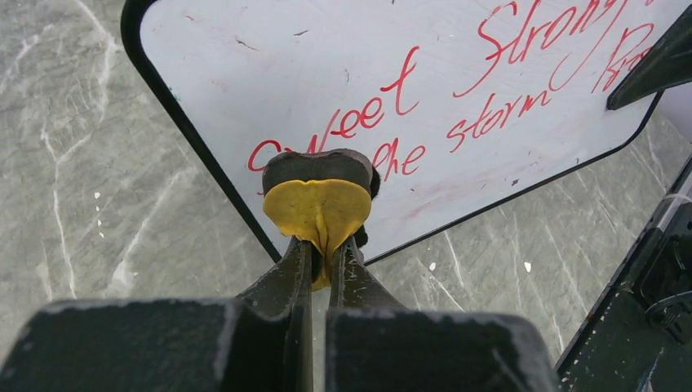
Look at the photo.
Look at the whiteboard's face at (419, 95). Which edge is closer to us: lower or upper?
Upper

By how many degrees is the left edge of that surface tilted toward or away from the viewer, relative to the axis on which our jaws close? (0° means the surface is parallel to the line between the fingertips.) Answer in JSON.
{"direction": "toward", "degrees": 20}

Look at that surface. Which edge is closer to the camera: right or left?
Left

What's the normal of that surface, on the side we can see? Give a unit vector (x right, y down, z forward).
[0.34, 0.66, -0.67]

